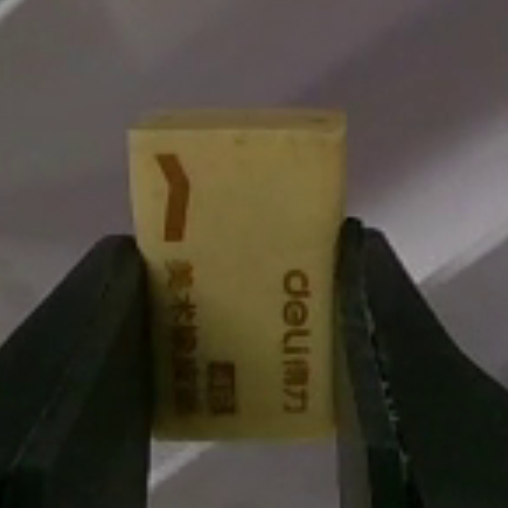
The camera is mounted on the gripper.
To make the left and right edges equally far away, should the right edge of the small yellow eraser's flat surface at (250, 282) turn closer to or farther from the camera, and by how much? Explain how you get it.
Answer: Normal (right, down, forward): x=-0.03, y=0.27, z=-0.96
Result: Turn it farther from the camera by 2 degrees
